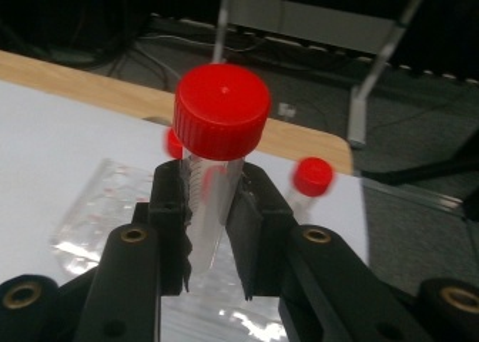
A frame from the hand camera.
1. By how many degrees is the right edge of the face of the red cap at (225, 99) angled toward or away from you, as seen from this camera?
Away by 10°
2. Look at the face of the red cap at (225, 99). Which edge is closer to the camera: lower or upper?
Lower
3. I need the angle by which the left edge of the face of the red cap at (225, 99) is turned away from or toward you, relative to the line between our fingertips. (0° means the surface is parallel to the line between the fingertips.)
0°
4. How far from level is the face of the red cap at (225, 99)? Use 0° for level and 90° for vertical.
11°
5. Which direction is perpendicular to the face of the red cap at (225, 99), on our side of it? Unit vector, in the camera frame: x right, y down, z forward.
x=0.18, y=-0.52, z=-0.83
